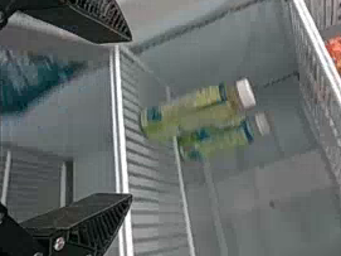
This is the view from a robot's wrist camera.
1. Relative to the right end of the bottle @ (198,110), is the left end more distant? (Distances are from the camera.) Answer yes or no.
yes
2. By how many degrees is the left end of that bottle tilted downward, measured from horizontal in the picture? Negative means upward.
18
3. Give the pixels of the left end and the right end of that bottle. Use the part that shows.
(141,128) and (253,93)
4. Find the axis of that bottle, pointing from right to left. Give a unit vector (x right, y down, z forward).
(-0.89, 0.28, 0.36)
